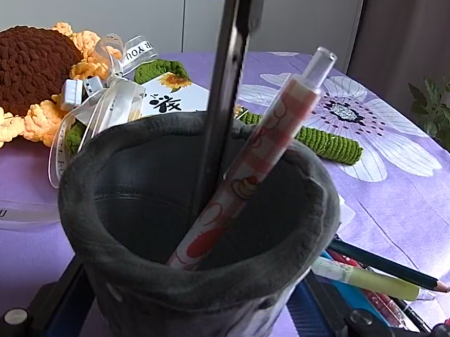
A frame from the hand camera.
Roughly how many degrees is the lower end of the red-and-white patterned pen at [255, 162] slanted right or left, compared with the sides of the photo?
Left by 34°

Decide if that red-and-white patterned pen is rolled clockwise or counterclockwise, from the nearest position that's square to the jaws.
Clockwise

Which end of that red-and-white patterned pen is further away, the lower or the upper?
The lower end

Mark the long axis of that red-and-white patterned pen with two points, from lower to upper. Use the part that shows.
[177, 271] and [328, 50]

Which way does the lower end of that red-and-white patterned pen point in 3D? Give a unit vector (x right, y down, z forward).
[-0.53, 0.80, 0.30]

